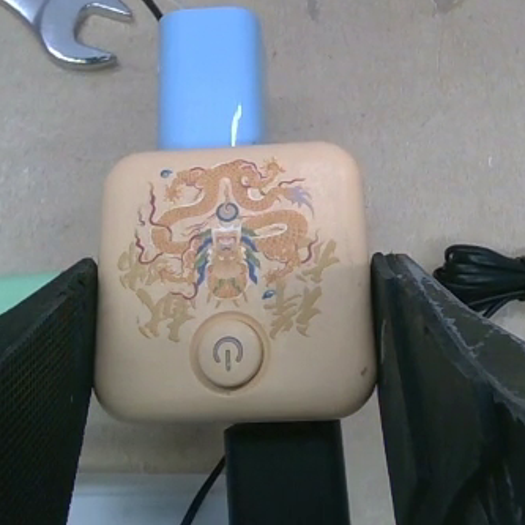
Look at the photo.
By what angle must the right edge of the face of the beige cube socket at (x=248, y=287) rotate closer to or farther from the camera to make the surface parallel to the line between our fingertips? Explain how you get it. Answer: Normal (right, down, forward): (-0.09, -0.15, -0.98)
Line between the fingertips: (1.00, 0.01, -0.02)
Result: Turn it 4° farther from the camera.
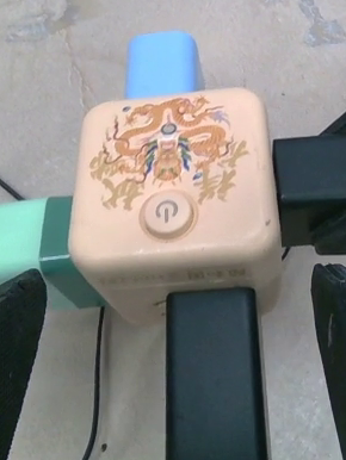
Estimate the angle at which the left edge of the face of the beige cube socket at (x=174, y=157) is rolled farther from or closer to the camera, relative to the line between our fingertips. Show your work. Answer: Normal (right, down, forward): (-0.17, -0.41, -0.89)
Line between the fingertips: (1.00, 0.01, -0.06)
Result: 7° farther from the camera.
